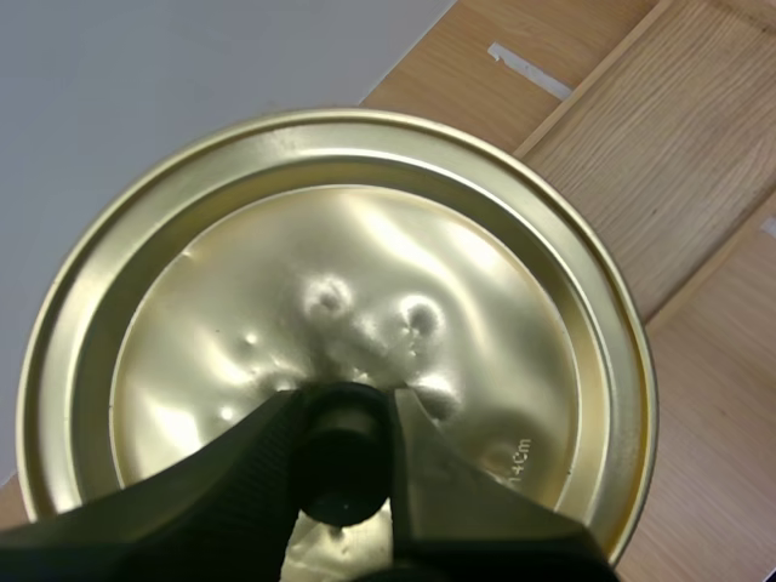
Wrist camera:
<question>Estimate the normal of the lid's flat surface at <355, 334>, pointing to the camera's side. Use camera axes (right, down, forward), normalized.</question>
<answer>[0.01, 0.04, -1.00]</answer>
